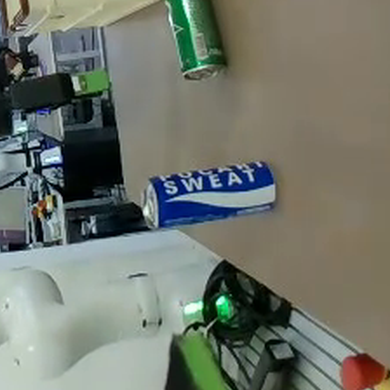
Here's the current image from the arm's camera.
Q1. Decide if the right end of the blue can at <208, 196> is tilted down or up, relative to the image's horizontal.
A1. up

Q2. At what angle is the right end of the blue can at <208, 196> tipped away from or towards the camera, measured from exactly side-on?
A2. away from the camera by 15 degrees

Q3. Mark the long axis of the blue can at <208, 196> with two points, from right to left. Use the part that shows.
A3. <275, 185> and <142, 207>

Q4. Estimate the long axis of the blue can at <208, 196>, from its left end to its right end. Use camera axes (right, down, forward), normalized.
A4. (0.96, -0.15, 0.24)

